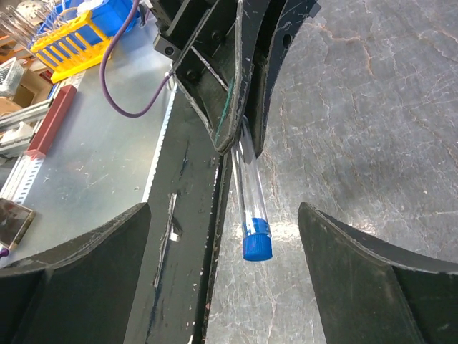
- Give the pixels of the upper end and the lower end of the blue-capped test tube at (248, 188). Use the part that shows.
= (237, 118) and (260, 261)
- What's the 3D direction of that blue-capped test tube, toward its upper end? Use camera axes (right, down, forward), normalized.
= [-0.09, -0.79, 0.60]
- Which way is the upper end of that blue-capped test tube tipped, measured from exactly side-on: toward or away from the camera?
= Away from the camera.
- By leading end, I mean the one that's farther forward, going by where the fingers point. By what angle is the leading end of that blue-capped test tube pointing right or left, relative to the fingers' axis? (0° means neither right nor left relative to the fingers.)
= 5 deg left.
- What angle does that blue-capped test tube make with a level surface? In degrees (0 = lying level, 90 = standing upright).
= 4 deg.
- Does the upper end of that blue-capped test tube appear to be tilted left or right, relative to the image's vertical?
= Left.
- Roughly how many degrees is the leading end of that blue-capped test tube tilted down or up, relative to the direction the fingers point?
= 3 deg up.
